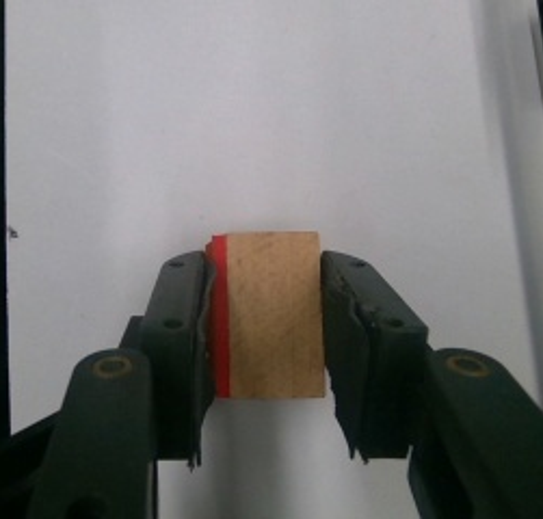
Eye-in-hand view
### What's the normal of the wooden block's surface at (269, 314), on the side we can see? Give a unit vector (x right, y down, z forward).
x=0.10, y=-0.05, z=-0.99

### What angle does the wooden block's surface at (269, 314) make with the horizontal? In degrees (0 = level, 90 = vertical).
3°.

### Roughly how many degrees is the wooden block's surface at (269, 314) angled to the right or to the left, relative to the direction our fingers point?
0°.

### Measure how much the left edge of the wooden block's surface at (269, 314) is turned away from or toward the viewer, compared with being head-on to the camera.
Toward by 6°.

